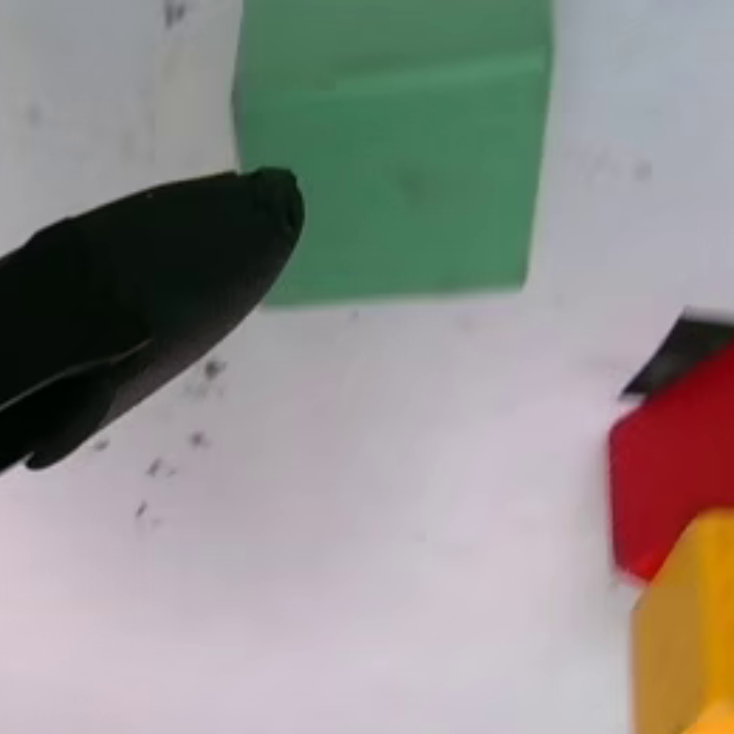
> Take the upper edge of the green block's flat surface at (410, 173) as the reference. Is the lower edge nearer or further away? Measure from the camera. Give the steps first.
Normal (right, down, forward): [0.01, 0.74, -0.67]
Result: further away
